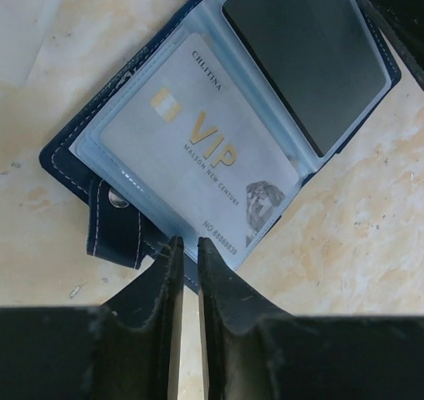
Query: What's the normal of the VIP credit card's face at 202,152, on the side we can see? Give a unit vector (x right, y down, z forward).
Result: (0.48, 0.18, -0.86)
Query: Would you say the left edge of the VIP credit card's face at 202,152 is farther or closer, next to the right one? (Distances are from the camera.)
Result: closer
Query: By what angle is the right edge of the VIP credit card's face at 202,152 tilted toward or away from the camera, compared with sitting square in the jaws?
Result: away from the camera by 25 degrees
